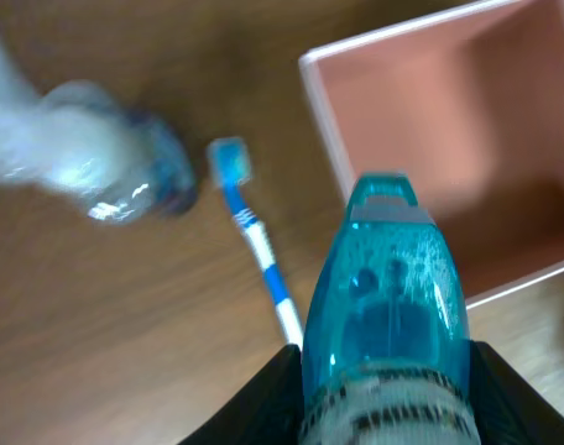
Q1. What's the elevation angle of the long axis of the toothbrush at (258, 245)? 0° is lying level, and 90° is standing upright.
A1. 1°

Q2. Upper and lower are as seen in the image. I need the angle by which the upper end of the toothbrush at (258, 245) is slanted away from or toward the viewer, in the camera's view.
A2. Toward the viewer by 5°

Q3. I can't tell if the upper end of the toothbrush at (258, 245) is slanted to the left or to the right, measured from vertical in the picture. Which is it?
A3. To the left

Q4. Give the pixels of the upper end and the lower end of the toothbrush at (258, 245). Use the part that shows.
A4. (215, 140) and (301, 347)

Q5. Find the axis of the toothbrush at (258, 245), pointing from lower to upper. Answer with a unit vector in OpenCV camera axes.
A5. x=-0.36, y=-0.93, z=-0.05

